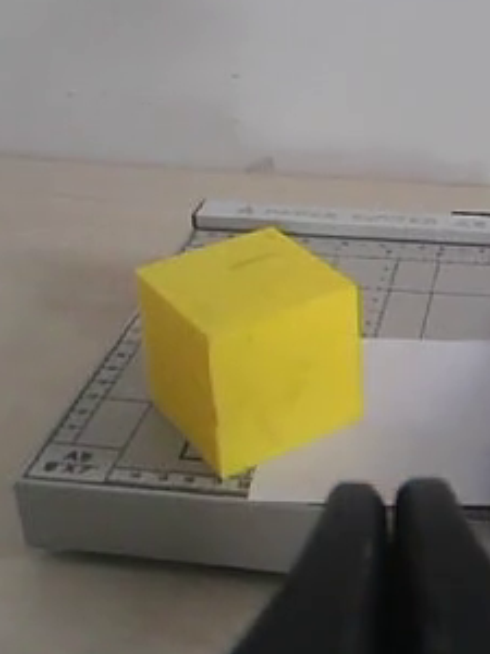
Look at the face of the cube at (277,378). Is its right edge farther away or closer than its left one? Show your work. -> Normal (right, down, forward): (0.46, 0.45, -0.76)
Result: farther away
